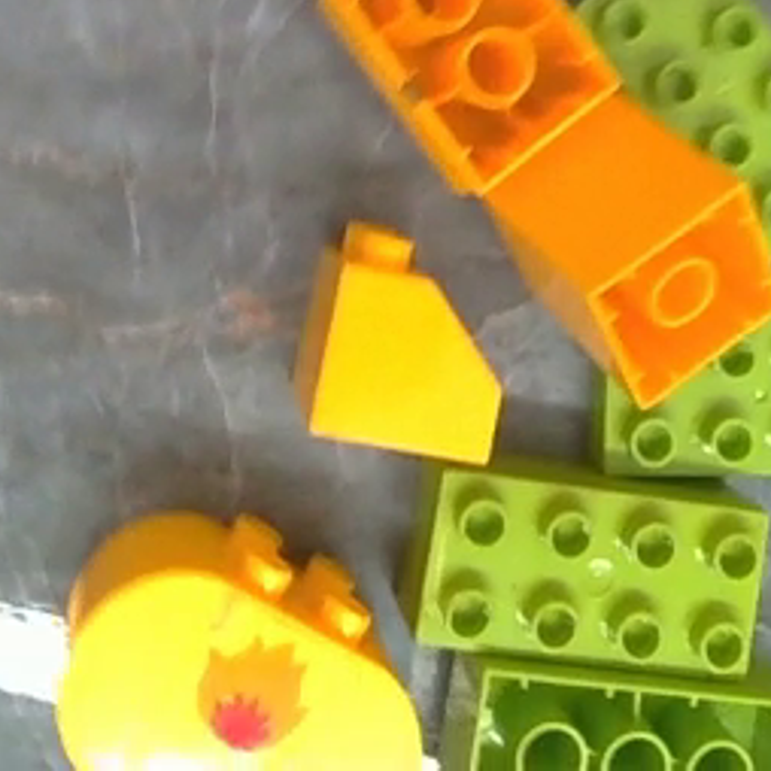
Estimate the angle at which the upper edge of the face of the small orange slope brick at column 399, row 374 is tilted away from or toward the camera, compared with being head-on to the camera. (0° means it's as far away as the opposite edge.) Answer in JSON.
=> {"direction": "toward", "degrees": 12}
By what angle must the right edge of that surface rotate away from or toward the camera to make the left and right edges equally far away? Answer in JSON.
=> {"turn": "toward", "degrees": 10}
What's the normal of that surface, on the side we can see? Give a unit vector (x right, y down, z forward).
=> x=0.17, y=0.21, z=-0.96
